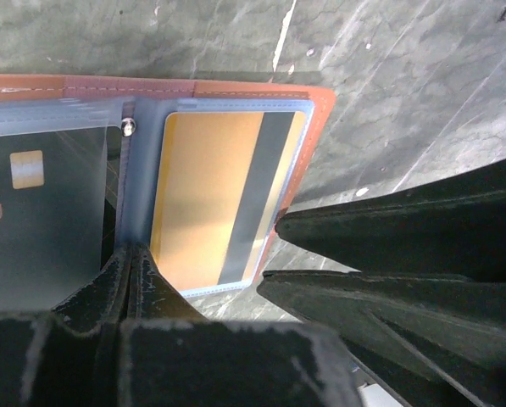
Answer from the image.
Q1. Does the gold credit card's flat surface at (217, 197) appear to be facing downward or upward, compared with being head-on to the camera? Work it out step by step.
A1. Normal (right, down, forward): x=0.51, y=0.55, z=-0.66
Result: Down.

